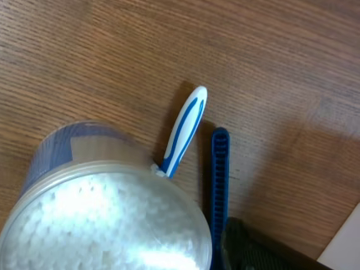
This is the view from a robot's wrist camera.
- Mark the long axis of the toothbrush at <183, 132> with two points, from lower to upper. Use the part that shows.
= <164, 175> and <202, 86>
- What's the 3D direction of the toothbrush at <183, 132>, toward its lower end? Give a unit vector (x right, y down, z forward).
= (-0.38, 0.92, 0.14)
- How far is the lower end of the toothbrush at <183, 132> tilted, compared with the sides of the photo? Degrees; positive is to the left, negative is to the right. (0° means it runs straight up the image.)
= 23
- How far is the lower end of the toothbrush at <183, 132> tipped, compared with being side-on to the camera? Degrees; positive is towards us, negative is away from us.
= -7
